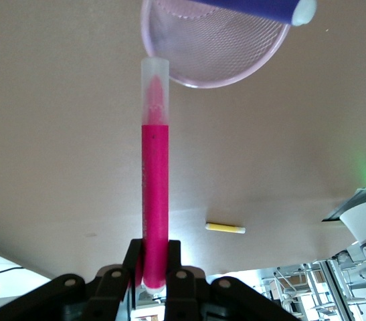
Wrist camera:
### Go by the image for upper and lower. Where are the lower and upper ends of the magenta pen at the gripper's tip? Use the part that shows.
(155, 293) and (155, 57)

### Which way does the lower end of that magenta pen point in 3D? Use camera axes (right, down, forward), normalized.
(-0.01, 1.00, 0.05)

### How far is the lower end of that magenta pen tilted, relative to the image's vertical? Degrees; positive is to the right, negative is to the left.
0

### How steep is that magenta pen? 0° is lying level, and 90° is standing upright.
52 degrees.

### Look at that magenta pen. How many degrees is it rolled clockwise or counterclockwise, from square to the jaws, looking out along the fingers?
1 degree CW.

